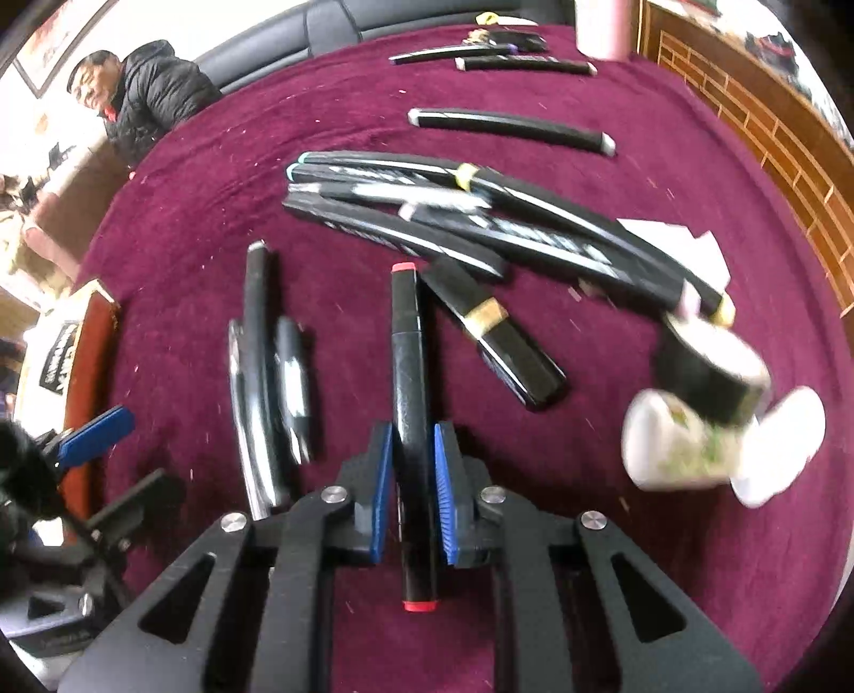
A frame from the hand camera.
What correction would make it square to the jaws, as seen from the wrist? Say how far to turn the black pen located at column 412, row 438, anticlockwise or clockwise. Turn it clockwise by 4°.
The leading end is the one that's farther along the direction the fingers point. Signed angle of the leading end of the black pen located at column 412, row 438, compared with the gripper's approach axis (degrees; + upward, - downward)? 55
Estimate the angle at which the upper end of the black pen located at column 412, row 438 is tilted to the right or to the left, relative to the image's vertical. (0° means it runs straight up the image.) Left by 4°.
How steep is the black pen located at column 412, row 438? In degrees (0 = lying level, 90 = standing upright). 2°.
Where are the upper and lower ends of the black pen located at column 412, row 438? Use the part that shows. column 402, row 262 and column 424, row 611
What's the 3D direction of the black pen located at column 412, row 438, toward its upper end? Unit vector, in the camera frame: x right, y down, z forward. [-0.08, -0.93, 0.35]
